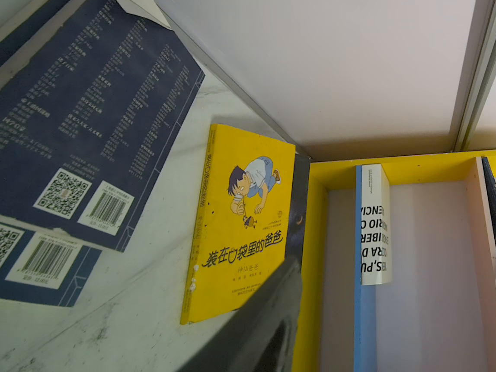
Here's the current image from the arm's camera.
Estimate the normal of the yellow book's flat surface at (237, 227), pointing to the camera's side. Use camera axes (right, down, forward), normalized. (0.70, -0.04, -0.71)
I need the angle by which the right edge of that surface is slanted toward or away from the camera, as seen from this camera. Away from the camera by 44°
